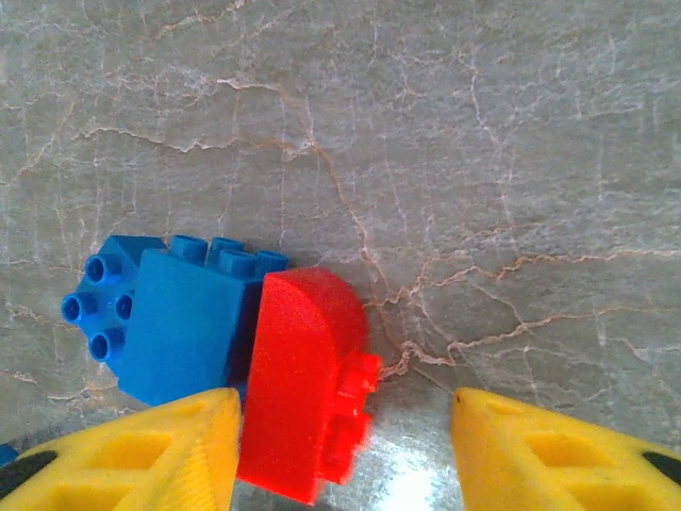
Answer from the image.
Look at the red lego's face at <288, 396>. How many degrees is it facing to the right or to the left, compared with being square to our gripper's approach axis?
Left by 15 degrees

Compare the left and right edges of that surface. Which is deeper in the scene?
Left

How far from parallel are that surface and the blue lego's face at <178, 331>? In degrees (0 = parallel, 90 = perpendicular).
8 degrees

